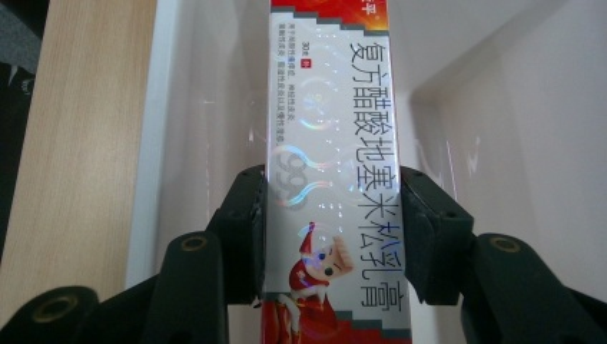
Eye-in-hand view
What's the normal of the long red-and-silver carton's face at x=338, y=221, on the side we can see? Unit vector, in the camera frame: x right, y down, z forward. x=-0.02, y=-0.26, z=-0.97
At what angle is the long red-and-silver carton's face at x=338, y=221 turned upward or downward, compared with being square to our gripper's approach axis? 33° up
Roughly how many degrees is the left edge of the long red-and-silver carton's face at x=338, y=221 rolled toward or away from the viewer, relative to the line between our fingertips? 1° away
